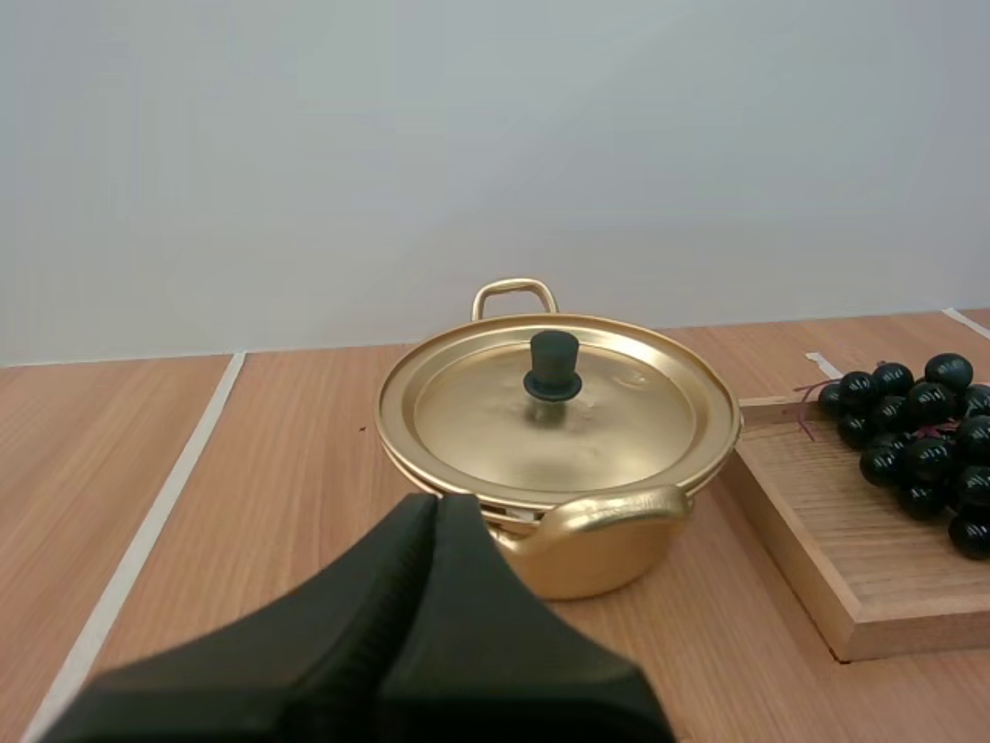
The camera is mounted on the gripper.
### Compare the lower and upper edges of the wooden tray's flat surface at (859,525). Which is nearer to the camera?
The lower edge

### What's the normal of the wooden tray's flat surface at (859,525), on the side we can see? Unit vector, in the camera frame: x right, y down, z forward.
[-0.02, -0.86, -0.51]

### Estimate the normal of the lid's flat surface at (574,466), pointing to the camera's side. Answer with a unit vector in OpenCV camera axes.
[-0.02, -0.87, -0.49]

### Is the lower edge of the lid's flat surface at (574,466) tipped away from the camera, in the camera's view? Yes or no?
No

